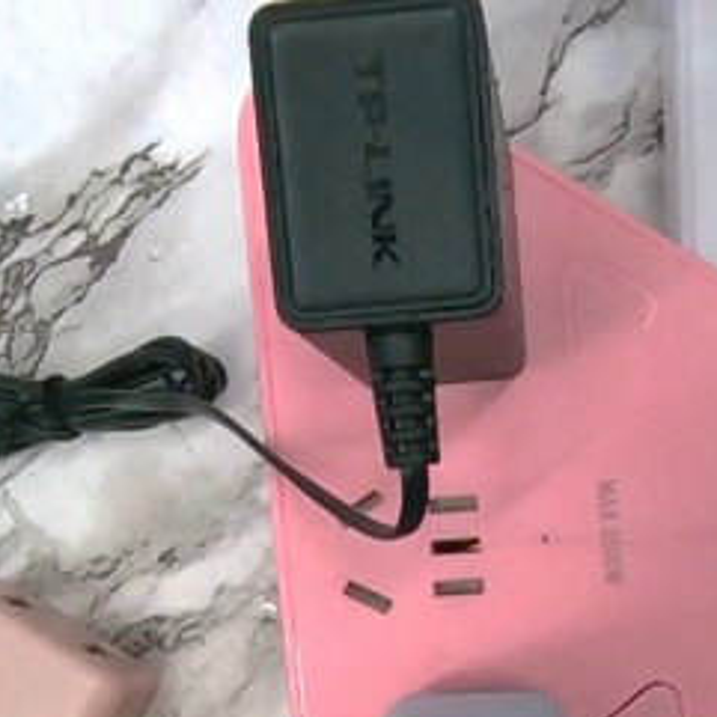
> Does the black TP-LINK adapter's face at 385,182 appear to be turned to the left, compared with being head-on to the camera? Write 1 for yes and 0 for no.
1
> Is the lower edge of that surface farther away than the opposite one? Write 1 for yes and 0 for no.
0
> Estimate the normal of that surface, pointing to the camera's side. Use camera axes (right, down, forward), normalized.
(-0.20, -0.16, -0.97)
